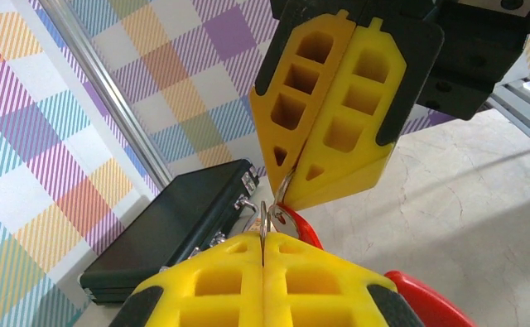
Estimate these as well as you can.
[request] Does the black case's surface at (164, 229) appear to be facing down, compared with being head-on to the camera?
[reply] No.
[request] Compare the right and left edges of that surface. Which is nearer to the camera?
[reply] Right.
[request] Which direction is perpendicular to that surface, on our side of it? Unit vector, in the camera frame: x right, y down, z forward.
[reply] [-0.41, -0.83, -0.38]
